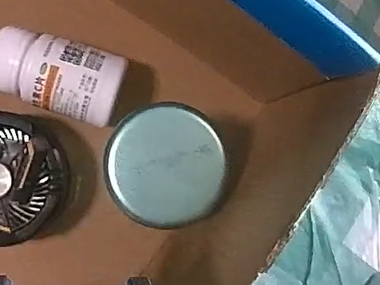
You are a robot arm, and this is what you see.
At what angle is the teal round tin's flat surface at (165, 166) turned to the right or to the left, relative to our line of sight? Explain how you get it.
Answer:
Normal (right, down, forward): [0.15, -0.04, -0.99]
Result: Right by 6°.
